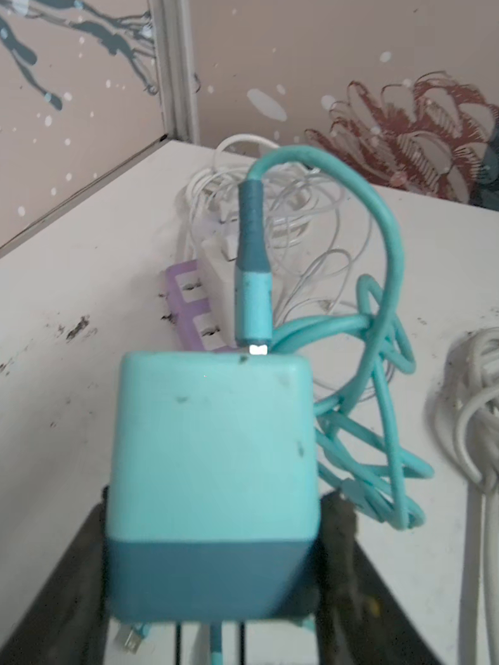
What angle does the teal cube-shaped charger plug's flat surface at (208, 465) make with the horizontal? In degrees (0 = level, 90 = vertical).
34 deg

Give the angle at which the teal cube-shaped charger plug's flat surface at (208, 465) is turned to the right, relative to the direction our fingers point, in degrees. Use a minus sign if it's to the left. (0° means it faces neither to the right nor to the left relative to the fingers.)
2

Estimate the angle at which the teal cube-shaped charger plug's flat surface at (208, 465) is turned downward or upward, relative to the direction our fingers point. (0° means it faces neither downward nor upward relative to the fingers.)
upward by 44 deg

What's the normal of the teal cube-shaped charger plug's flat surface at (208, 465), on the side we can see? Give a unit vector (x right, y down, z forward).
x=0.13, y=-0.17, z=-0.98

